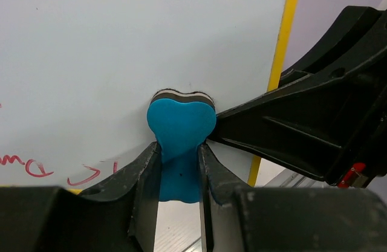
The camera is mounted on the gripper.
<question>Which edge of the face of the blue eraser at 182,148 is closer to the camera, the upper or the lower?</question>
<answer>upper</answer>
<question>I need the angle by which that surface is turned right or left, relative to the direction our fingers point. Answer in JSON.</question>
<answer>{"direction": "right", "degrees": 1}</answer>
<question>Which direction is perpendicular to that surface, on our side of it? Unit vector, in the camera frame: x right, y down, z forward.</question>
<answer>(0.02, 0.39, -0.92)</answer>
